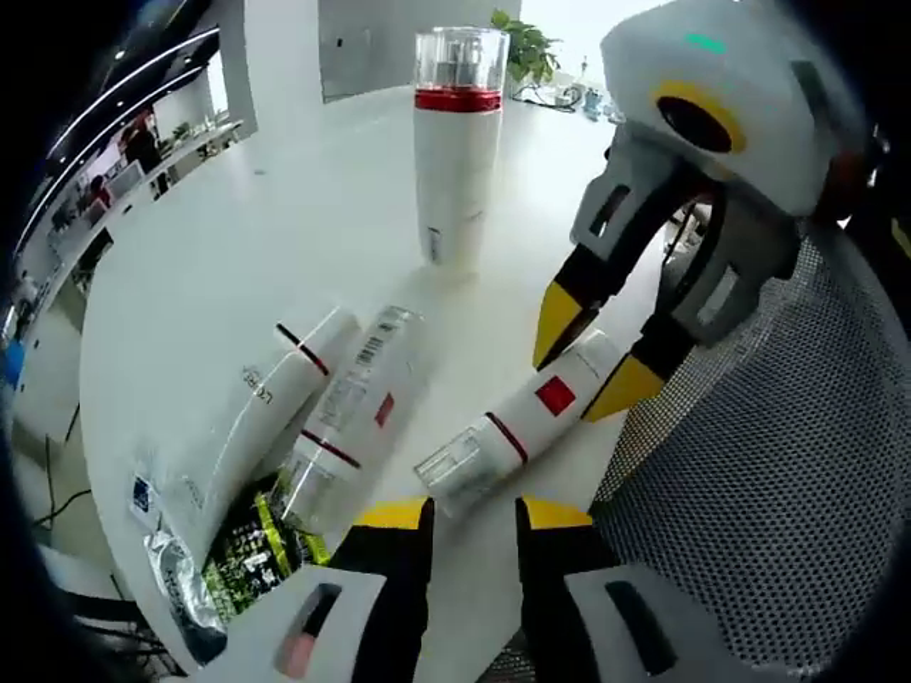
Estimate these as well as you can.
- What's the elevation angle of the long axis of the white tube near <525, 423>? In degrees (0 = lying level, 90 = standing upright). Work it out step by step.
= Ends: right <612, 343>; left <431, 497>
Axis, left to right (right, down, forward): (0.79, -0.52, 0.33)
Up: (0.02, -0.57, -0.82)
Result: 2 deg
